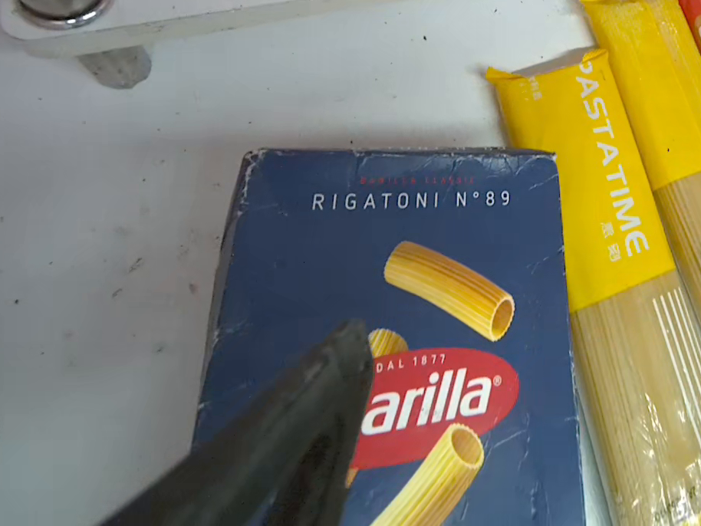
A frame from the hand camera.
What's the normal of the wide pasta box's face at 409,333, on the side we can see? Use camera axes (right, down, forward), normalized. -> x=-0.01, y=-0.19, z=-0.98
